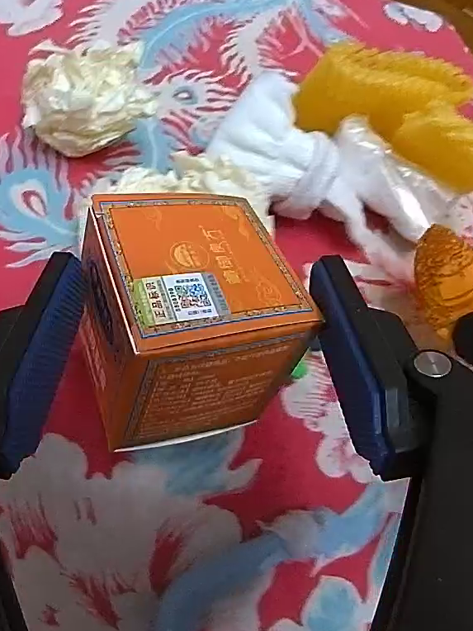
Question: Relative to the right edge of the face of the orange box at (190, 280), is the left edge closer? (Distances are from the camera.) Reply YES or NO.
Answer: YES

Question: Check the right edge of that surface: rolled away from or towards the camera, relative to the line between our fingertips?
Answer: Away from the camera.

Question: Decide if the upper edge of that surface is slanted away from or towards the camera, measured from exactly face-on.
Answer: Away from the camera.

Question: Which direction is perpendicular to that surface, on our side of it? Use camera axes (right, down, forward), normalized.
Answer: [0.24, -0.53, -0.82]

